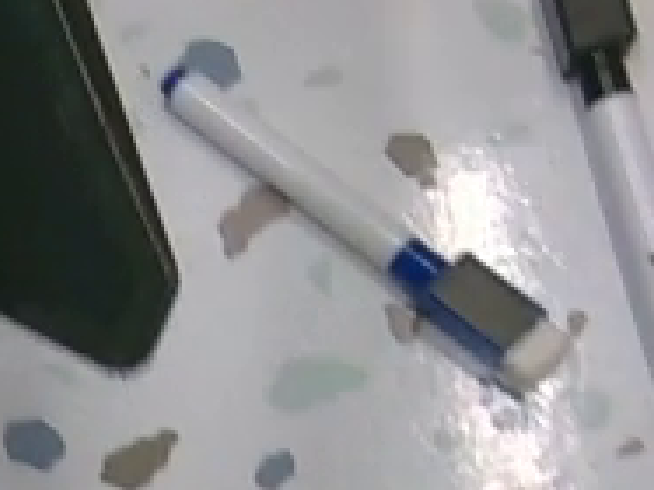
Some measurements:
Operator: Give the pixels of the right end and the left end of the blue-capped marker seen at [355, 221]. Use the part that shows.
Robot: [553, 370] and [165, 79]
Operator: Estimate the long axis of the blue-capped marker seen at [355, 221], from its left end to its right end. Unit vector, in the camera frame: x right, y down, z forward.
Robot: x=0.73, y=0.59, z=-0.33
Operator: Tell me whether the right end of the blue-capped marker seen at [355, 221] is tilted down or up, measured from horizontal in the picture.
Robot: Down.
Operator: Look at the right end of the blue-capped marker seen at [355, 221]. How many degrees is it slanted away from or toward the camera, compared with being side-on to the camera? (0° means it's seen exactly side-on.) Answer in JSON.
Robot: {"direction": "toward", "degrees": 19}
